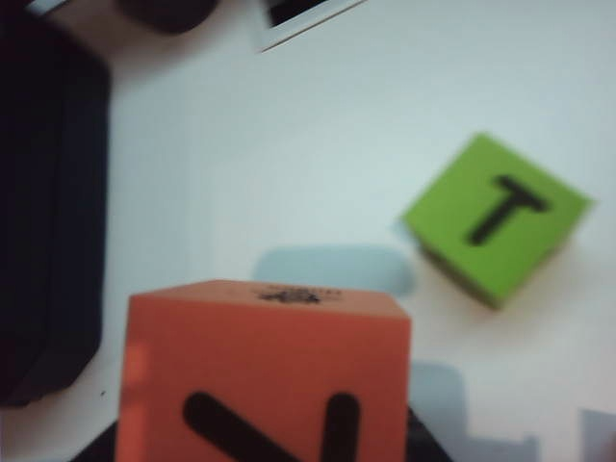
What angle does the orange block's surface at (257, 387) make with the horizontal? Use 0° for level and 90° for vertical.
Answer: 24°
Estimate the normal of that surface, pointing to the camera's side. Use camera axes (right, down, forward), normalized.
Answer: (-0.03, -0.07, -1.00)
